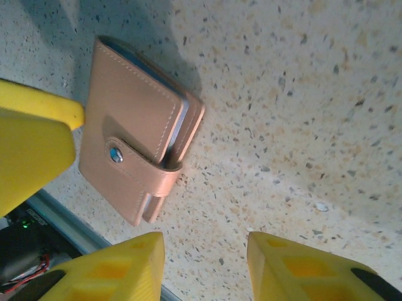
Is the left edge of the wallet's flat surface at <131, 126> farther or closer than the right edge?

Farther

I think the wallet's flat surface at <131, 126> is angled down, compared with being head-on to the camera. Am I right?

Yes

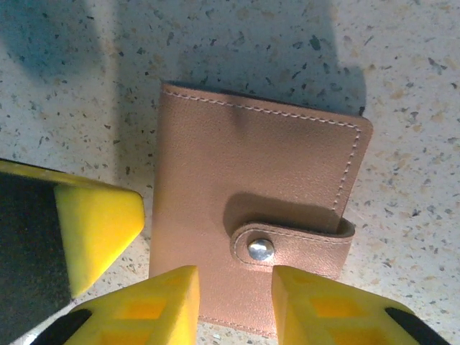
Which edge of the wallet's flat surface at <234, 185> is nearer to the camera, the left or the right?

Right

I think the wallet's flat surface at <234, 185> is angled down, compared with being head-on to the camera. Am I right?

Yes

